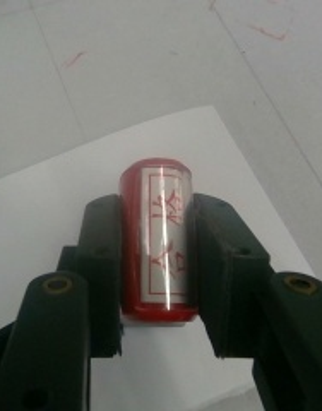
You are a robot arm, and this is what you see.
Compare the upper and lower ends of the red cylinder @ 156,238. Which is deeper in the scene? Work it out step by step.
Ends: lower 158,321; upper 154,158
Axis, upper to lower (right, down, forward): x=0.03, y=0.94, z=-0.34
Result: the upper end
